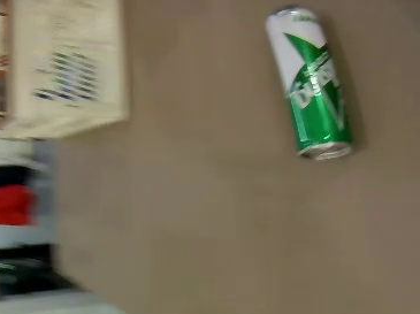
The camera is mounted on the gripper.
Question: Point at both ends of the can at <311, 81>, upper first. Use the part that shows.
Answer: <284, 7> and <330, 158>

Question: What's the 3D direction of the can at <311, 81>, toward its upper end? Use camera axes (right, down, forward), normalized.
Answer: (-0.16, -0.96, 0.20)

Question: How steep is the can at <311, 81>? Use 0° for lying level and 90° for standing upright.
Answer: 2°

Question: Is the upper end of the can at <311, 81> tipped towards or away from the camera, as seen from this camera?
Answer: away

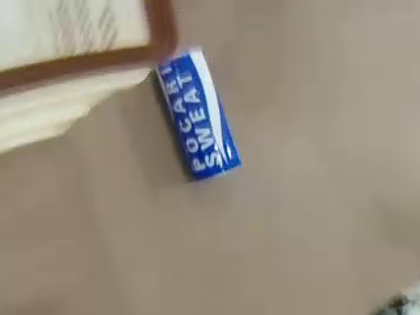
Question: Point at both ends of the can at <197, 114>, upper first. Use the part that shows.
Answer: <178, 52> and <215, 175>

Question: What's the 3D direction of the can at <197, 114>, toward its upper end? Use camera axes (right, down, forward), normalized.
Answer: (-0.29, -0.96, -0.06)

